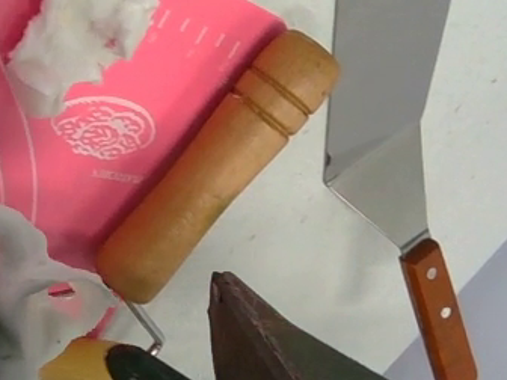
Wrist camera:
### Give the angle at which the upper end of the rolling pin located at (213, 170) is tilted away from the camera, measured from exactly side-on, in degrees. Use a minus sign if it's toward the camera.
-7

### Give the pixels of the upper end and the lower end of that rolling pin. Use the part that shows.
(319, 45) and (113, 290)

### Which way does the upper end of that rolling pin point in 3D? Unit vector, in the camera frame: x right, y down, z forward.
(0.65, -0.76, -0.10)

